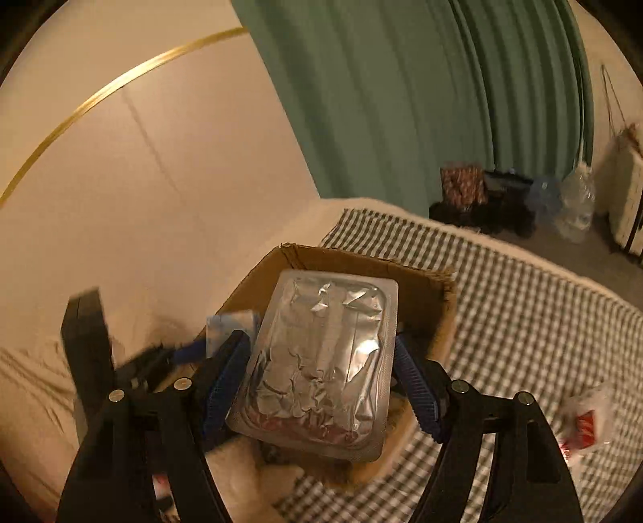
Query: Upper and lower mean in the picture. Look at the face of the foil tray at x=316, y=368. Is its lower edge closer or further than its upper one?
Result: Closer.
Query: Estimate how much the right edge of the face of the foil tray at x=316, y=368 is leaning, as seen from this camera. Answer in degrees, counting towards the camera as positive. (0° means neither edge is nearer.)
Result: 6
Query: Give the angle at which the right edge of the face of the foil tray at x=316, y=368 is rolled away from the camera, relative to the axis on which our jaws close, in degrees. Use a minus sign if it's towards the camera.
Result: -5
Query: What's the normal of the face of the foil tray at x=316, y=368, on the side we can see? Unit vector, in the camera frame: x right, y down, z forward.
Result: x=-0.08, y=-0.61, z=-0.79
